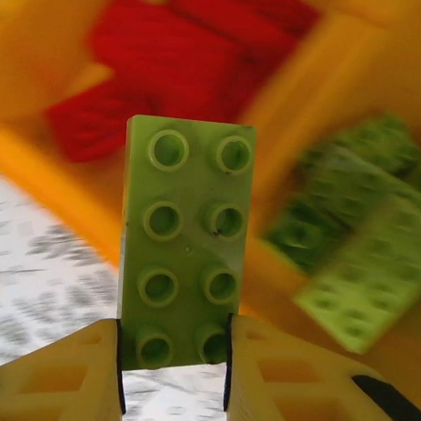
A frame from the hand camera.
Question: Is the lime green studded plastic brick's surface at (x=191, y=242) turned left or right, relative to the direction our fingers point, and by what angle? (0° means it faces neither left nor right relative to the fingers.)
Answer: 13° right

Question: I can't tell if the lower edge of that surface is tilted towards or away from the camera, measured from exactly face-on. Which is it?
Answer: away

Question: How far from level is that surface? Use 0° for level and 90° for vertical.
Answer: 16°

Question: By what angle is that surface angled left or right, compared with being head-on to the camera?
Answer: 16° right

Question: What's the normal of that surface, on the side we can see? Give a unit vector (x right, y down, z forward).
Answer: x=0.32, y=0.08, z=-0.94

